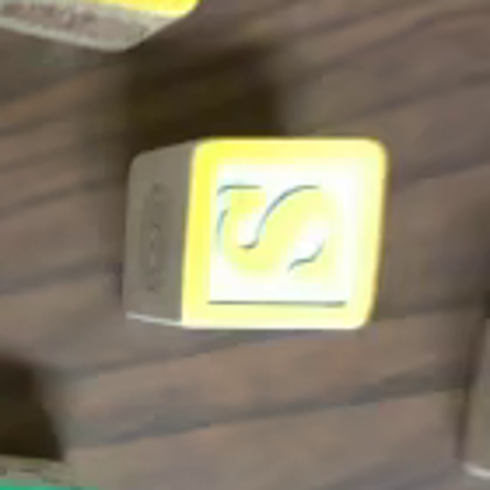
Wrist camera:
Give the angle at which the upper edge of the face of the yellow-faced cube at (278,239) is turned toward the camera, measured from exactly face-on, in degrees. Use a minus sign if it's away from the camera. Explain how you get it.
Normal (right, down, forward): x=0.40, y=0.02, z=-0.91
Result: 1
